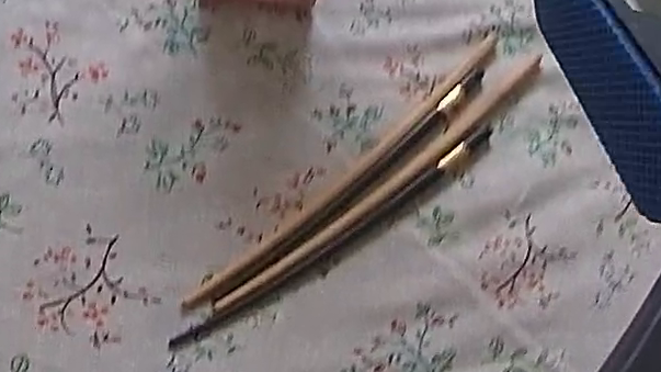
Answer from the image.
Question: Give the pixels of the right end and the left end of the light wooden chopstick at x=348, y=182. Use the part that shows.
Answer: x=497, y=35 and x=184, y=310

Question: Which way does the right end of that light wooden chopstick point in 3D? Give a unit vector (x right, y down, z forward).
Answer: (0.66, -0.61, 0.45)

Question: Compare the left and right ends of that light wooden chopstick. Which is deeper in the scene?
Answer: right

